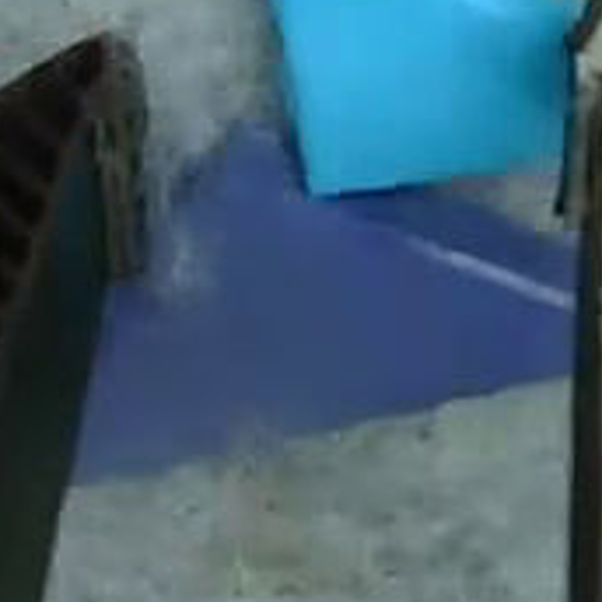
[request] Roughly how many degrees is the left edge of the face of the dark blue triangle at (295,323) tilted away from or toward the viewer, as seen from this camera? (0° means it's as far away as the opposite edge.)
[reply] away by 3°
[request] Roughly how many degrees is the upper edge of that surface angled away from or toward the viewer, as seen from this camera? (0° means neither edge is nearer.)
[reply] toward by 46°
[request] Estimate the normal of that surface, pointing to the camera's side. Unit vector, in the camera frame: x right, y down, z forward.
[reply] [-0.03, 0.71, -0.70]
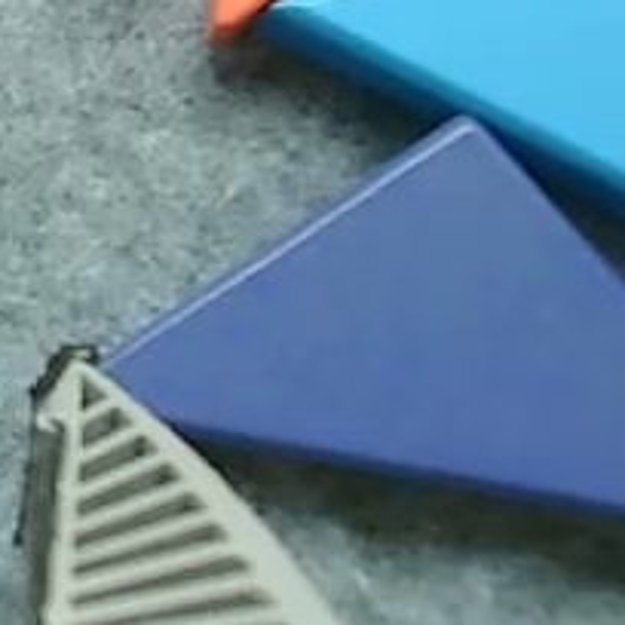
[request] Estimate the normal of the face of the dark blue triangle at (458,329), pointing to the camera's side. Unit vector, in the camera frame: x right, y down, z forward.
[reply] [0.23, -0.09, -0.97]
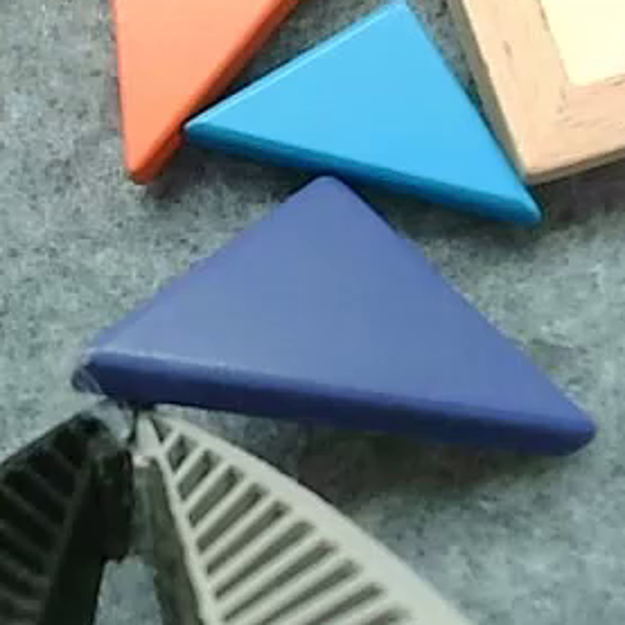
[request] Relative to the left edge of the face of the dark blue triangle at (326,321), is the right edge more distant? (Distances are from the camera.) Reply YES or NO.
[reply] YES
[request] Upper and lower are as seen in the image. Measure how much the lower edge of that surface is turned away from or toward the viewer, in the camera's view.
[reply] toward by 28°
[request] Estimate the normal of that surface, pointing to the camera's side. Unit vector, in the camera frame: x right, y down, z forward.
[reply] [0.23, -0.46, -0.86]
